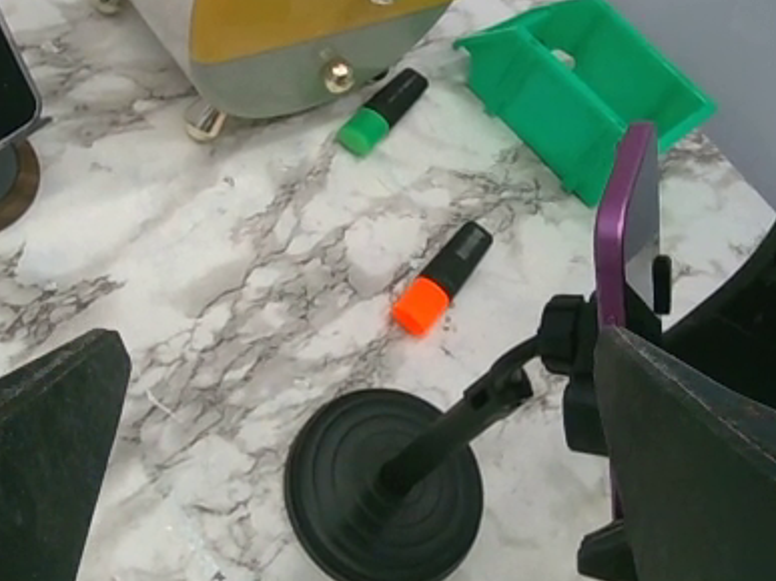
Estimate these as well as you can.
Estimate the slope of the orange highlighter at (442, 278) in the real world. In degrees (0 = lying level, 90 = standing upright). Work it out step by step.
Ends: upper (482, 228); lower (403, 328)
Axis, lower to upper (right, down, forward): x=0.50, y=-0.60, z=0.63
Up: x=0.35, y=-0.49, z=-0.79
Result: 1°.

